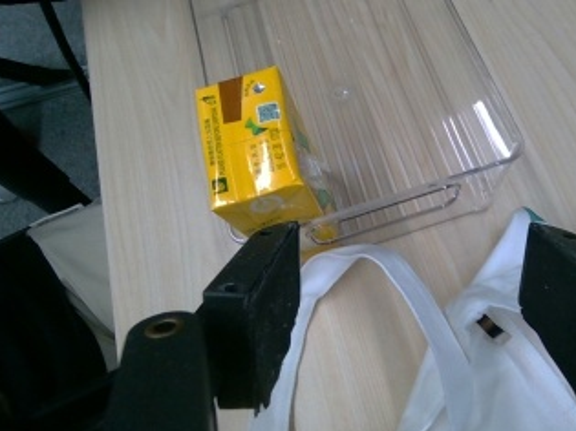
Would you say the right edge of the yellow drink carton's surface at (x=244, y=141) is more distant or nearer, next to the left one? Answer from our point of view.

nearer

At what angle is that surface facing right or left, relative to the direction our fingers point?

8 degrees left

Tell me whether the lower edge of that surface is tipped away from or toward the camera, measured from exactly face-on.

toward

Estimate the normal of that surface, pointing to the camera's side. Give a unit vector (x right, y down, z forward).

x=-0.29, y=-0.33, z=-0.90

